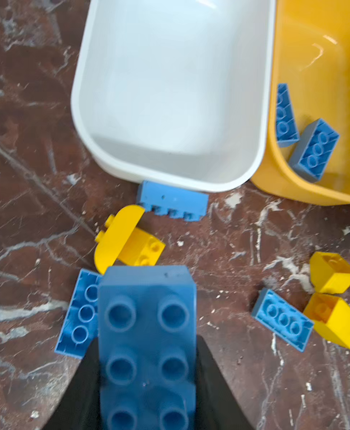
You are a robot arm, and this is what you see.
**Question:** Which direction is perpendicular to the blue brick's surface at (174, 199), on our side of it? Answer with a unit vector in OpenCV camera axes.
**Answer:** [0.30, -0.01, -0.95]

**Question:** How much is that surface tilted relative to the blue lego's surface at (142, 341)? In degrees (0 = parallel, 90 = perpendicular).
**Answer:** 14 degrees

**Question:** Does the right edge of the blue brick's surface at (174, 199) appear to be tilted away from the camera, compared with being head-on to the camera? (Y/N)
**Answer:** Y

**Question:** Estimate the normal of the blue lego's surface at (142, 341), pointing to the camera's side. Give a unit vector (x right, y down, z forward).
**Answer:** [0.07, 0.06, -1.00]

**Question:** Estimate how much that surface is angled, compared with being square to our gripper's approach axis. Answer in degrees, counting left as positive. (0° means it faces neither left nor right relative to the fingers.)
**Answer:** 3

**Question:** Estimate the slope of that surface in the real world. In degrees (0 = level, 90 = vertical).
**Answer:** 18 degrees

